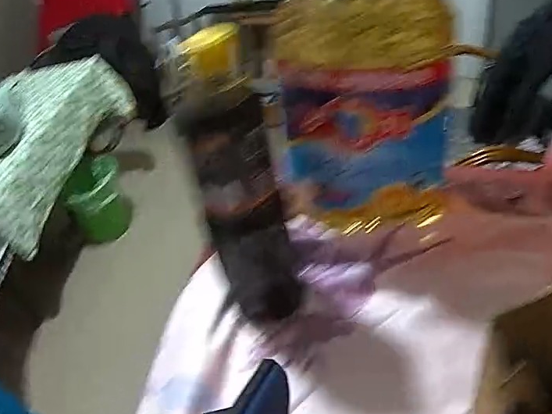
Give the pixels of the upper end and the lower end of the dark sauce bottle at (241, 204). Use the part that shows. (214, 86) and (276, 320)
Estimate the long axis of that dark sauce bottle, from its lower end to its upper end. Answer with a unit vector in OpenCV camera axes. [-0.18, -0.77, -0.61]
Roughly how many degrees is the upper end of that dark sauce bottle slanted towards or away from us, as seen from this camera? Towards by 39°
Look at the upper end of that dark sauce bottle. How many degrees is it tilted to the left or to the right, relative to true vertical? 0°
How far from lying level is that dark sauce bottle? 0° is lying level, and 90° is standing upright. 88°
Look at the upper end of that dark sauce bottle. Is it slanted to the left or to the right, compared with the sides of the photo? Left
